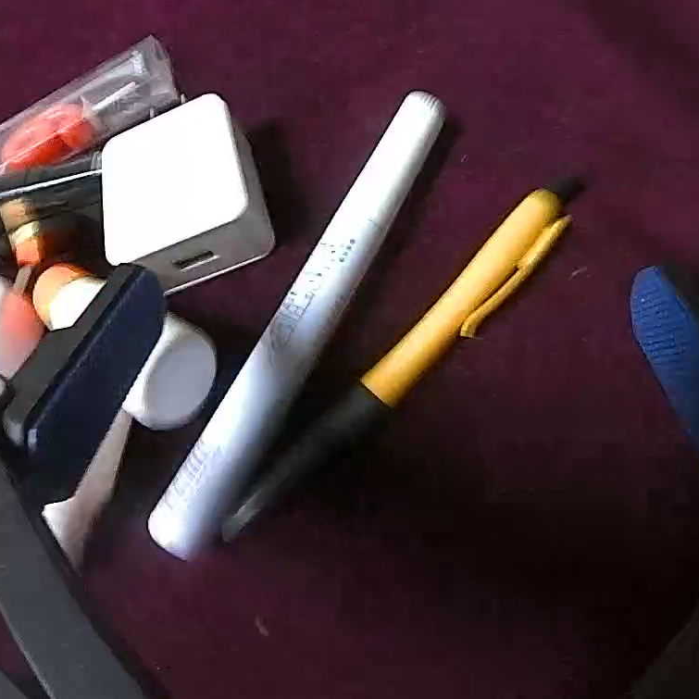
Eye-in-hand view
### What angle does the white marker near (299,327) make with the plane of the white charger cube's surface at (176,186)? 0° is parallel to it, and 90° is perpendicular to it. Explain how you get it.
Ends: upper (431,95); lower (167,550)
Axis, lower to upper (right, down, forward): (0.46, -0.87, 0.14)
Other normal: (-0.26, -0.24, -0.93)
Result: 2°

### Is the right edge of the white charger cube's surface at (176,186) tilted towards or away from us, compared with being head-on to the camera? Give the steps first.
Normal (right, down, forward): (-0.26, -0.24, -0.93)
Result: towards us

